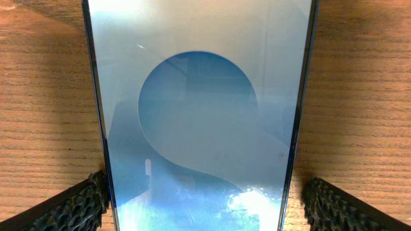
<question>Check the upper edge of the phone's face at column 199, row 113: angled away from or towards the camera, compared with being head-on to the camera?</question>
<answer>Towards.</answer>
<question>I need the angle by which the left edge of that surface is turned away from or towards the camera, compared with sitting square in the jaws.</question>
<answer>0 degrees.</answer>
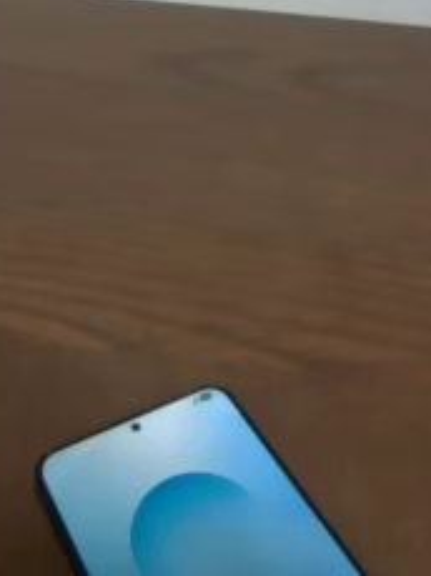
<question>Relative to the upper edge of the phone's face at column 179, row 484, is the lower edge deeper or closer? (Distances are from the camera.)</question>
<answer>Closer.</answer>
